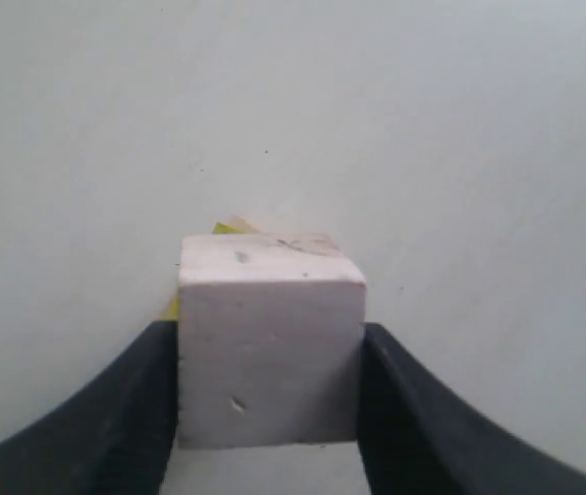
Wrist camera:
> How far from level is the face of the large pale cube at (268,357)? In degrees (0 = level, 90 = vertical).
11 deg
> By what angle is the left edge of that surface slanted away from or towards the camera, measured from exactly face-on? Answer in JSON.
{"direction": "towards", "degrees": 5}
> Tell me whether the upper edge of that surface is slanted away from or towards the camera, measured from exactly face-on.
Towards
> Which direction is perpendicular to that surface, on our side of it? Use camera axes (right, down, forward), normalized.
(0.13, 0.15, -0.98)
